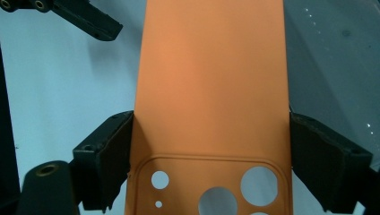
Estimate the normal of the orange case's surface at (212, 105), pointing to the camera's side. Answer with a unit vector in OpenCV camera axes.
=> [-0.03, -0.20, -0.98]
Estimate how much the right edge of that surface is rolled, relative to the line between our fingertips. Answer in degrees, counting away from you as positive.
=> -2
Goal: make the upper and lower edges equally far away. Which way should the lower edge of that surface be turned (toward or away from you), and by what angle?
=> turn it 12 degrees away from me
